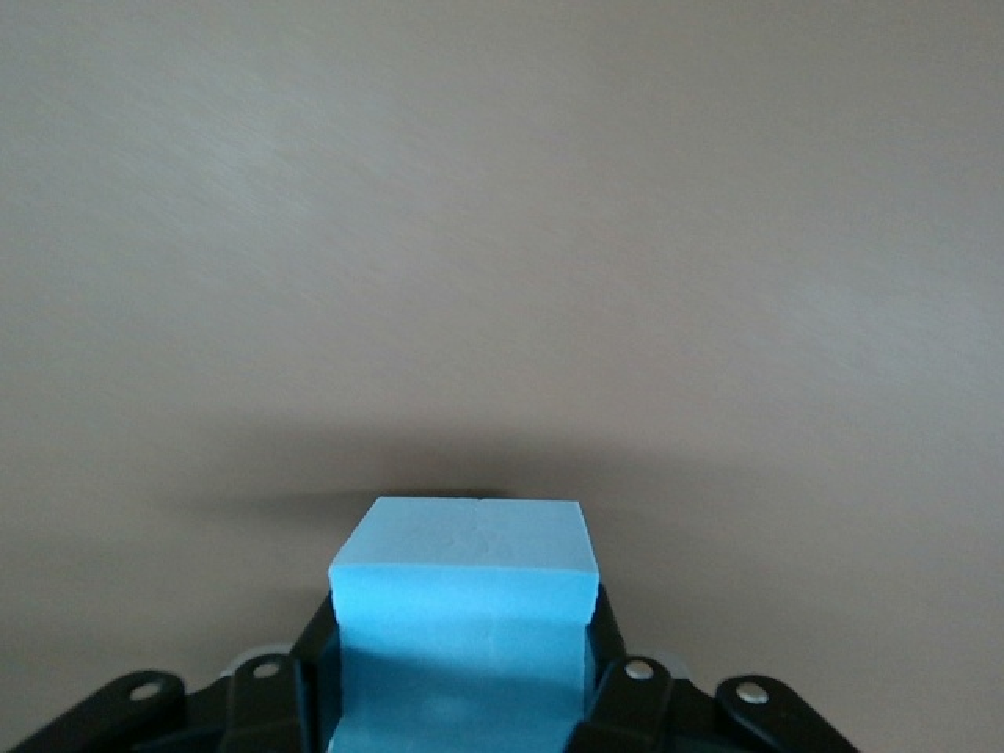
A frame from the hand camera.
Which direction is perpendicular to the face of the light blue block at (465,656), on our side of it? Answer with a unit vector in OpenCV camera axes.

[0.01, 0.10, -1.00]

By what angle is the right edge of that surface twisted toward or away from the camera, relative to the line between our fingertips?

1 degree away from the camera

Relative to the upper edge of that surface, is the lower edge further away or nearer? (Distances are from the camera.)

further away

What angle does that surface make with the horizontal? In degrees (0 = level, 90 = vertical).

6 degrees

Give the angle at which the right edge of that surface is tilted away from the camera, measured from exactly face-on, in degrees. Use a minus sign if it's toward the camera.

-3

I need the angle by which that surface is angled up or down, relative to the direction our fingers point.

1 degree down

